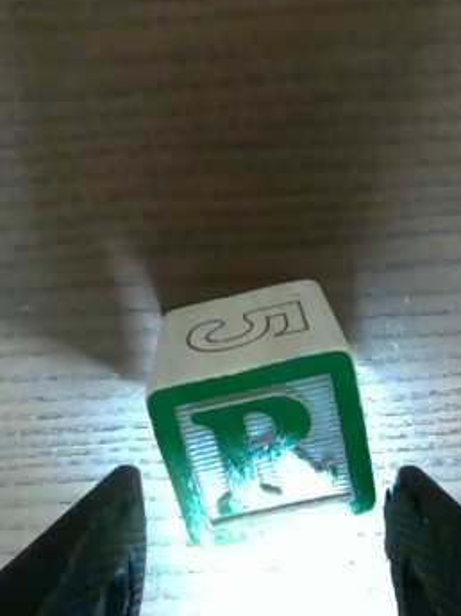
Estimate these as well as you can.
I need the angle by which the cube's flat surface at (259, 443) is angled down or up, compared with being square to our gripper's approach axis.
11° up

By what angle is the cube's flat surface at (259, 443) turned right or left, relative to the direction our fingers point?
3° right

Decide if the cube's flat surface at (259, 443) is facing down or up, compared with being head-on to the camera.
Down

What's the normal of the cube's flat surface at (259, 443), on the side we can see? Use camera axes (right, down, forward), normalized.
[0.00, 0.29, -0.96]

